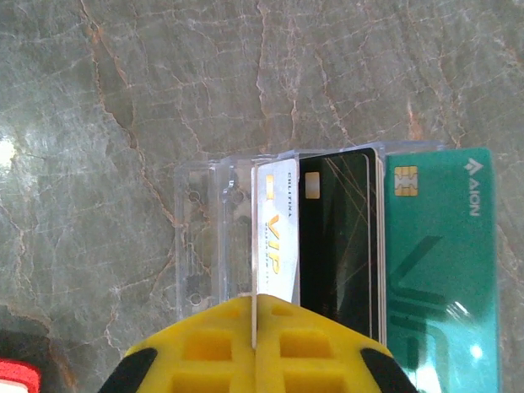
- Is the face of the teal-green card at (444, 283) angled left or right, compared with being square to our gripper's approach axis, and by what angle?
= 32 degrees left
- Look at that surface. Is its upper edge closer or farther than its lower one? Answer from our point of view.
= closer
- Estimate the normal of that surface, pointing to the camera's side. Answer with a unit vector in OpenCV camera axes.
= x=-0.50, y=0.11, z=-0.86
